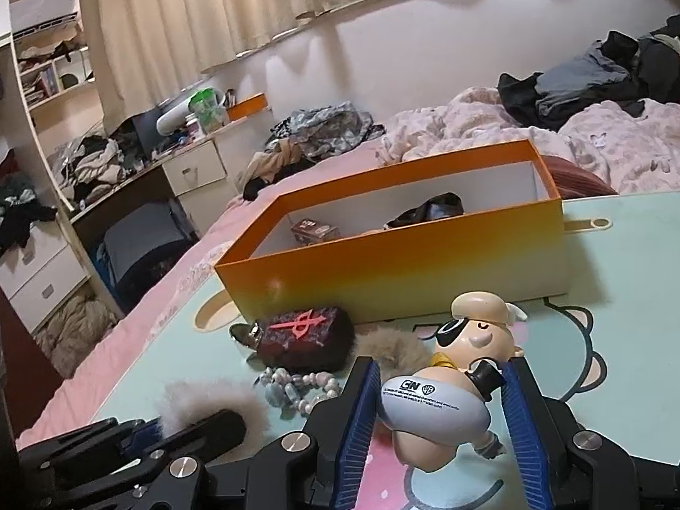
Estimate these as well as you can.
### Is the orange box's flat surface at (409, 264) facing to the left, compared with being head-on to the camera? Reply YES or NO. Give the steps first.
Normal (right, down, forward): (-0.26, 0.55, -0.79)
Result: YES

